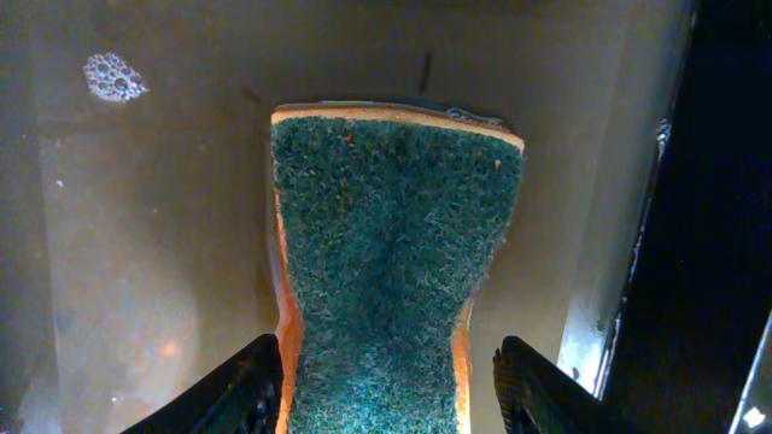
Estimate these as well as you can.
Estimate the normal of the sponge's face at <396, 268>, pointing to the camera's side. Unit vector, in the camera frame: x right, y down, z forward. x=0.06, y=0.18, z=-0.98
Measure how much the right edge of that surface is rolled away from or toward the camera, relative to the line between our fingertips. 4 degrees away
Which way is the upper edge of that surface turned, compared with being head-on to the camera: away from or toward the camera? toward
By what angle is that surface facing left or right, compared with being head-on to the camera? 5 degrees right
